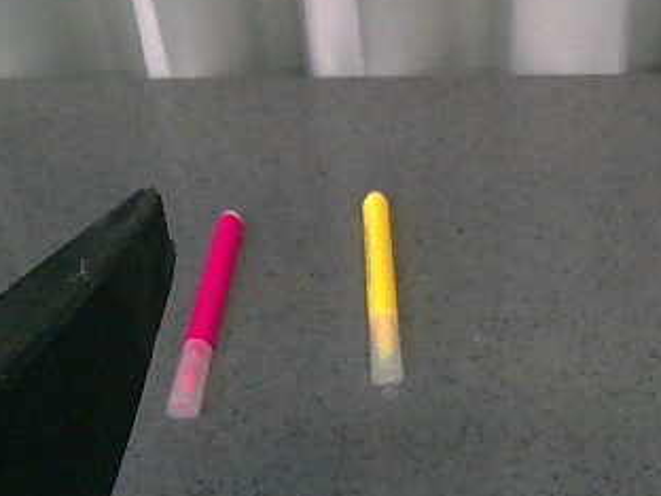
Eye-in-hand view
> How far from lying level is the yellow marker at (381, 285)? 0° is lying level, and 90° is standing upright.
4 degrees.
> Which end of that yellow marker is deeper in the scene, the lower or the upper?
Upper.
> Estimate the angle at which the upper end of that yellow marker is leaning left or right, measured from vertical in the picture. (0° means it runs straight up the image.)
4 degrees left.
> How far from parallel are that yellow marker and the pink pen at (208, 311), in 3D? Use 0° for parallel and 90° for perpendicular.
6 degrees.
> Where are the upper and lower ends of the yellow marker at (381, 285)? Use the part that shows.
(374, 192) and (388, 384)
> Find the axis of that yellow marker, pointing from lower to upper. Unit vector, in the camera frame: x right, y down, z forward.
(-0.02, -0.73, 0.69)
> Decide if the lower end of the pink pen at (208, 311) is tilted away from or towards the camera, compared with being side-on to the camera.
Towards.
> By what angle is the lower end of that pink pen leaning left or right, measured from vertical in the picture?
15 degrees left.
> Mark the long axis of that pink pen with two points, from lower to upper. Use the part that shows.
(179, 419) and (234, 211)
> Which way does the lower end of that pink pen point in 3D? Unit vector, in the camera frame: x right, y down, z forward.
(-0.08, 0.72, -0.69)
